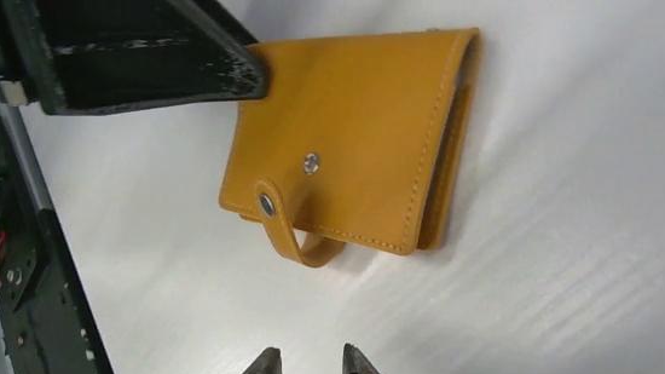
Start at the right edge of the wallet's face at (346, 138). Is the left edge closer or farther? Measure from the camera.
farther
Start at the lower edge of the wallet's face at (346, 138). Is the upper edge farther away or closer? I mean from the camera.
farther away
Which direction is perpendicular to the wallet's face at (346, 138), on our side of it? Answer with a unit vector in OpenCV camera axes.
[-0.61, -0.19, -0.76]
